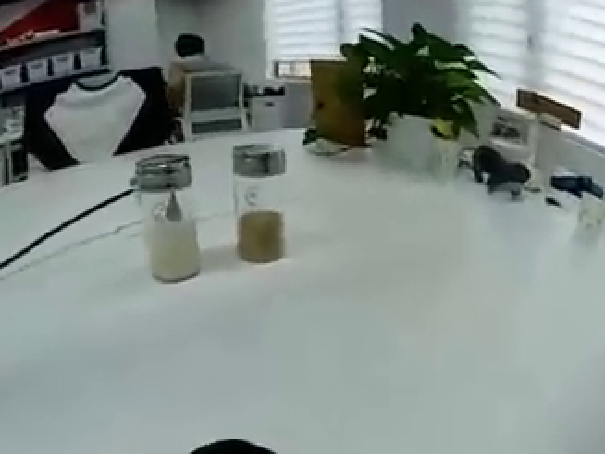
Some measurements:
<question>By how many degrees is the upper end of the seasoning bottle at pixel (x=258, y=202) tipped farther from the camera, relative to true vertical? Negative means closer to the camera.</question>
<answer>0</answer>
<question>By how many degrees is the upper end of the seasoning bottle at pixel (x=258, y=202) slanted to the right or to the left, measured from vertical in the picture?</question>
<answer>2° left.</answer>
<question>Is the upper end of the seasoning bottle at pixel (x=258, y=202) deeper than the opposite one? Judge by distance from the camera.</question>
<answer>No.</answer>
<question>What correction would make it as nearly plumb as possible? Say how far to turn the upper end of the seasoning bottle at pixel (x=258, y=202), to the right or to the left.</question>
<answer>Turn it 1° right.</answer>
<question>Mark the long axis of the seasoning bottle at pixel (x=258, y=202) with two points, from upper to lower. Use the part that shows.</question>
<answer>(x=256, y=143) and (x=260, y=262)</answer>
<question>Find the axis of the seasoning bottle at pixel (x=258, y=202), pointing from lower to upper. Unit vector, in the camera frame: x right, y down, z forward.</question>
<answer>[0.04, -0.93, -0.38]</answer>
